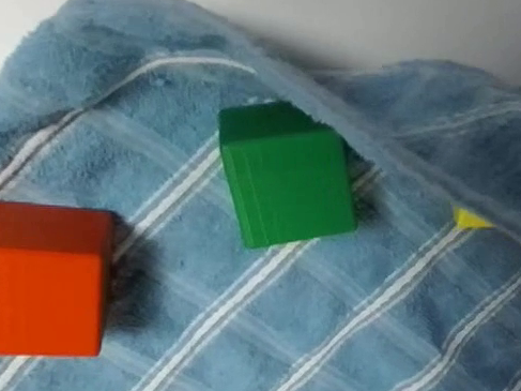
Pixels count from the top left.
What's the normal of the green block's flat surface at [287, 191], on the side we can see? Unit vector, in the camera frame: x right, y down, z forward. x=0.01, y=0.40, z=-0.92
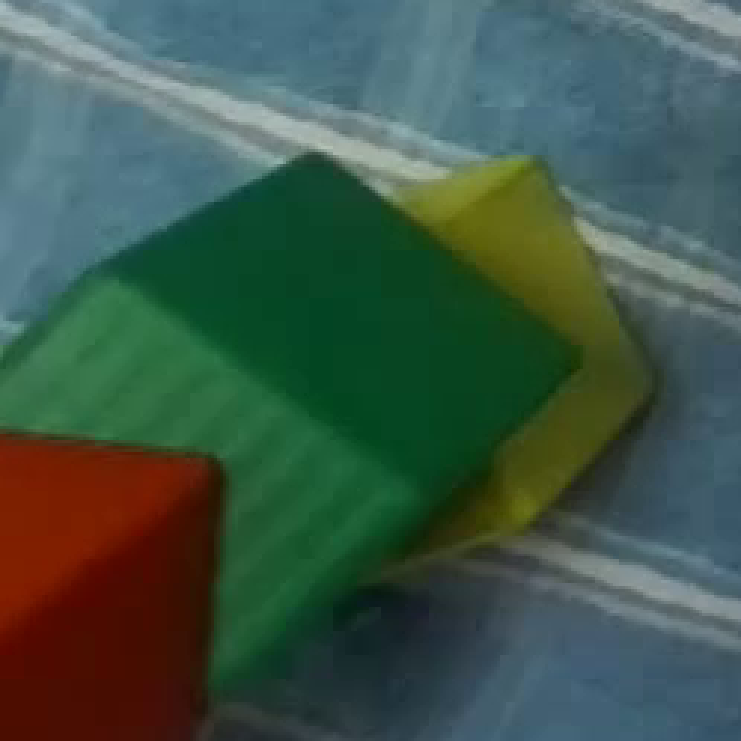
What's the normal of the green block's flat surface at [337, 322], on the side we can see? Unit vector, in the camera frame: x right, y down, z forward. x=0.53, y=-0.63, z=-0.57
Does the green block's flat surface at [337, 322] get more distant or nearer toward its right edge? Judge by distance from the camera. more distant
